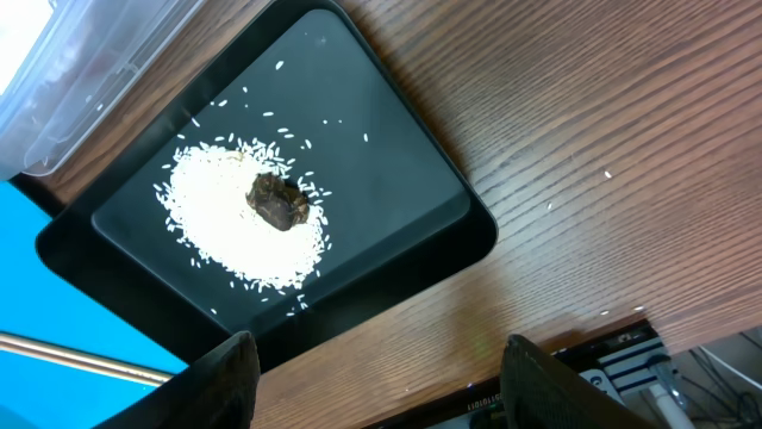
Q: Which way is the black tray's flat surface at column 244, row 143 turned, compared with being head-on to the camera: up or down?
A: Down.
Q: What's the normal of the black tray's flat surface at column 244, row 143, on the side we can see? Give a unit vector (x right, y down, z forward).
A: x=-0.03, y=0.52, z=-0.86
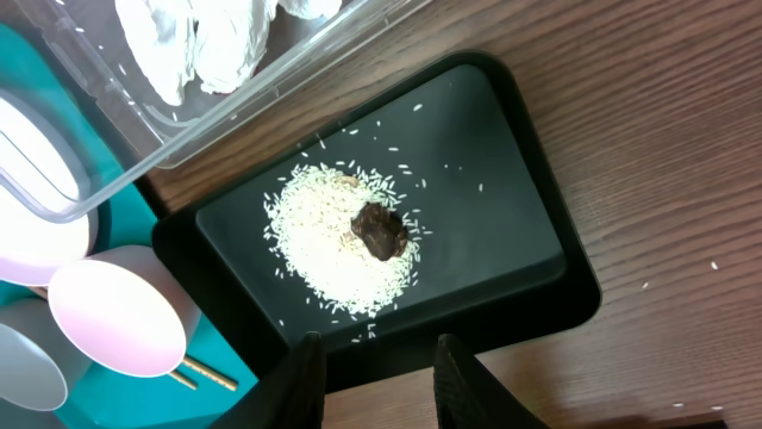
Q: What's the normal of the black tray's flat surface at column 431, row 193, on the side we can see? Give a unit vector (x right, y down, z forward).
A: x=-0.17, y=0.42, z=-0.89
